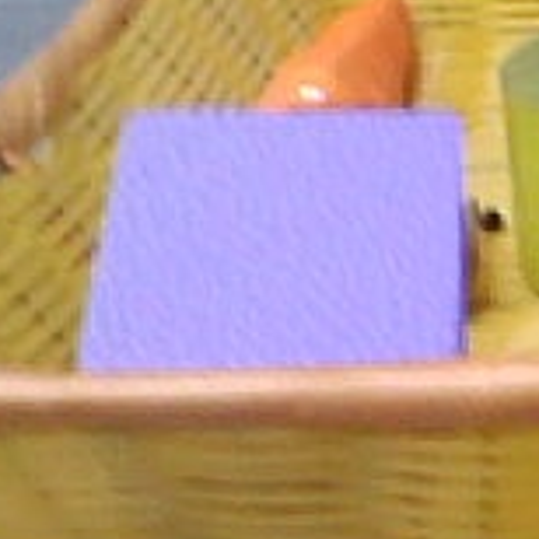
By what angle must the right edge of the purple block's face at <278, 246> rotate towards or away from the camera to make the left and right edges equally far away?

Turn it 6° away from the camera

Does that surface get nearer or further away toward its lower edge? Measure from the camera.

Nearer

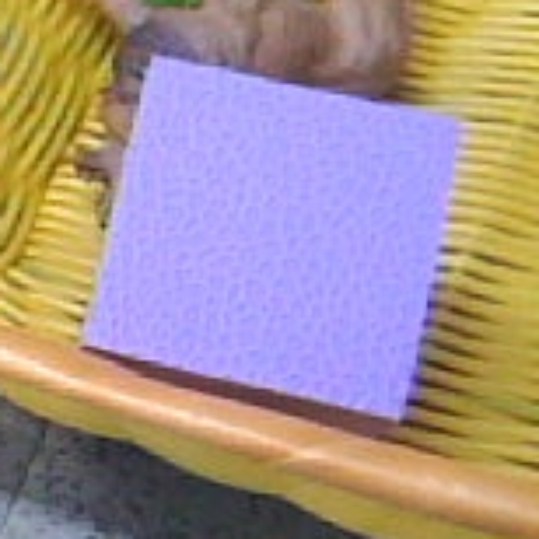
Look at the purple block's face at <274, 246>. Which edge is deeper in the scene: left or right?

Right

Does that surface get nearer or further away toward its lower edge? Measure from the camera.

Nearer

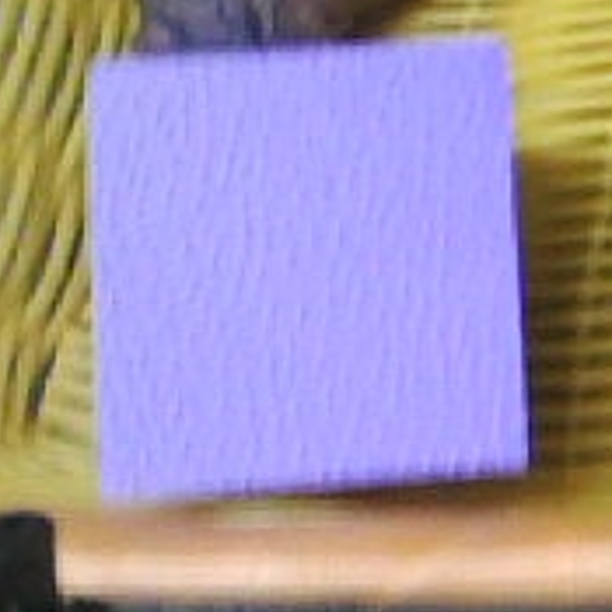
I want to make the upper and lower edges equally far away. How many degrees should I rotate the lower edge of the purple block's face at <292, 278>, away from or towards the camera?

Turn it 4° away from the camera

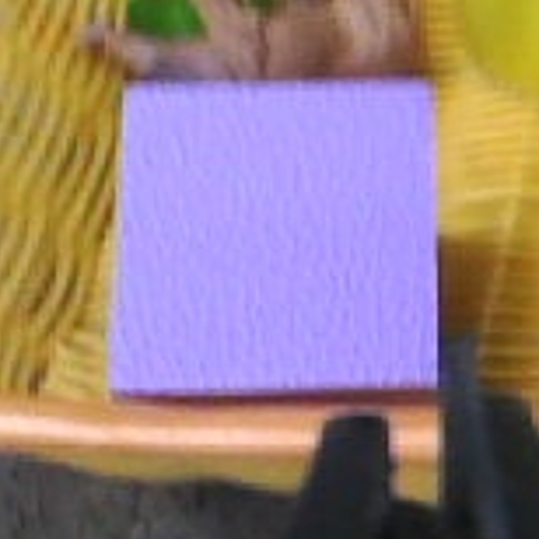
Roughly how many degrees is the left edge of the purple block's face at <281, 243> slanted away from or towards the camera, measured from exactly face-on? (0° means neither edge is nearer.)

2° away

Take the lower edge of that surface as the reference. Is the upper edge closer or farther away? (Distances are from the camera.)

Farther away

